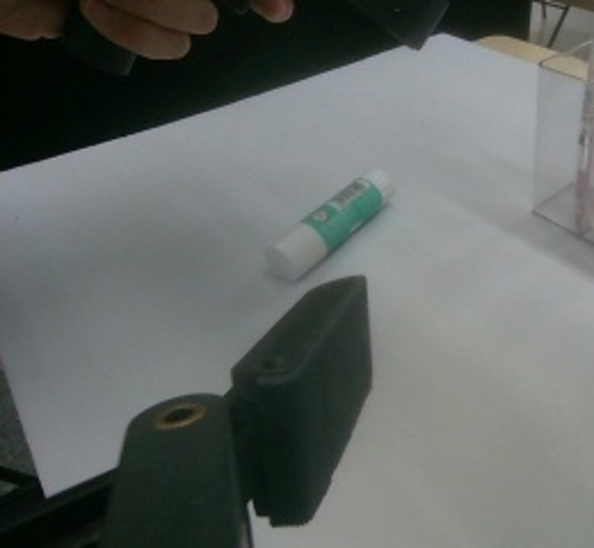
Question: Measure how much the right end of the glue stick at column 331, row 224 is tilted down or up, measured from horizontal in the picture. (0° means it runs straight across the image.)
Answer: Up by 39°.

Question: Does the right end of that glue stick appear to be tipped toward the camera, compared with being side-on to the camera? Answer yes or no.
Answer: No.

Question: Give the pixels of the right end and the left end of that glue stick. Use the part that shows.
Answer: column 388, row 178 and column 272, row 272

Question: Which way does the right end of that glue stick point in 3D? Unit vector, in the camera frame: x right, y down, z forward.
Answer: x=0.67, y=-0.61, z=0.41

